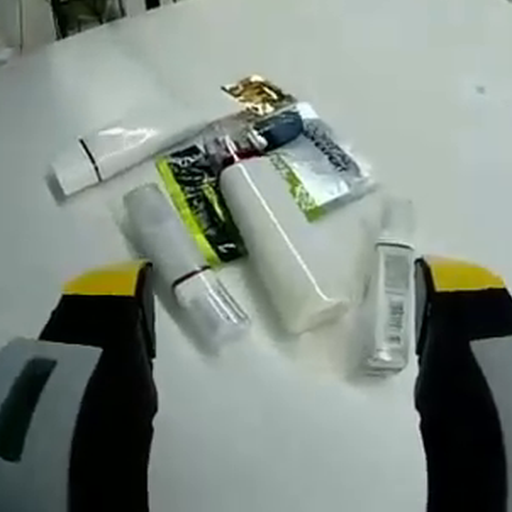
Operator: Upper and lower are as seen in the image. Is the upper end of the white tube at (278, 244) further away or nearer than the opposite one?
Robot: further away
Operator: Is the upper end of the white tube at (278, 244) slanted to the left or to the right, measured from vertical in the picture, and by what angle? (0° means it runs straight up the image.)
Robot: 23° left
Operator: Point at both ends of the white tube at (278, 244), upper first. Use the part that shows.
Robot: (243, 160) and (315, 327)
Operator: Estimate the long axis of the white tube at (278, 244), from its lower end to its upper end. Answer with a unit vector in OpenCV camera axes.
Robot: x=-0.32, y=-0.88, z=0.36
